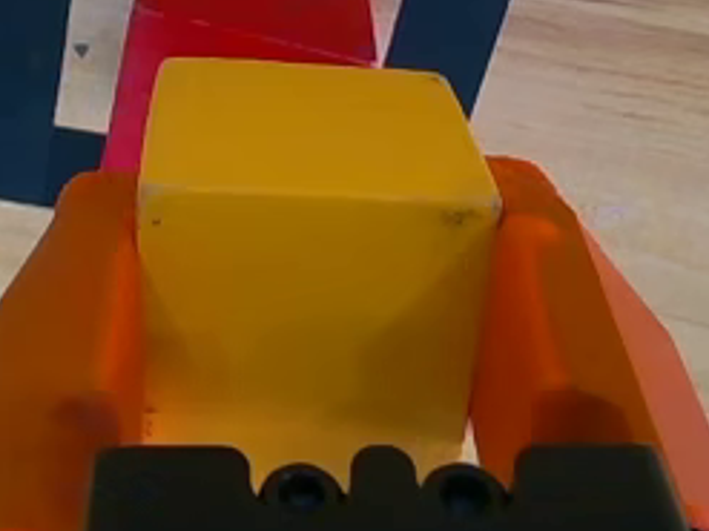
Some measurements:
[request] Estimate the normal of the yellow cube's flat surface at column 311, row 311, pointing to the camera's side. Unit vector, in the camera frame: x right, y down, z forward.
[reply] x=0.08, y=0.54, z=-0.84
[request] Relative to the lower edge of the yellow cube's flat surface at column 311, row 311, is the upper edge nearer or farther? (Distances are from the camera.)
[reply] Nearer.
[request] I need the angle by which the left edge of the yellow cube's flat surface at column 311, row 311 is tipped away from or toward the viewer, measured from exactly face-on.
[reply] 3° toward.
